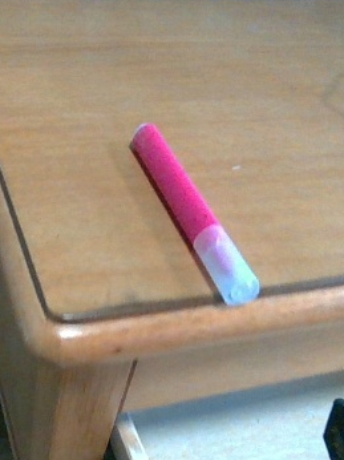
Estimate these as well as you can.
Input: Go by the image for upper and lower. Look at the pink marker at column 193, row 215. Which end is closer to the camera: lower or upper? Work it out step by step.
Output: Ends: upper column 138, row 127; lower column 247, row 302
Axis, lower to upper (right, down, forward): [-0.35, -0.61, 0.71]
Result: The lower end
